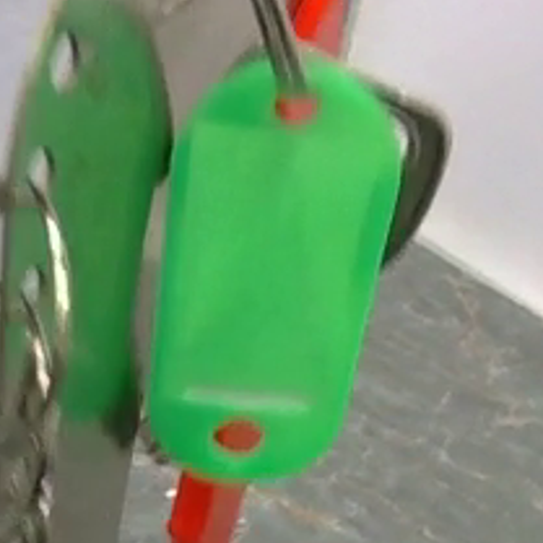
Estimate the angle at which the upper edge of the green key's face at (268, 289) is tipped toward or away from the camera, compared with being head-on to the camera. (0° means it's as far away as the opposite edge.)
Toward the camera by 23°.
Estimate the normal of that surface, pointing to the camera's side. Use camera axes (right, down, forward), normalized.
(-0.02, 0.38, -0.93)
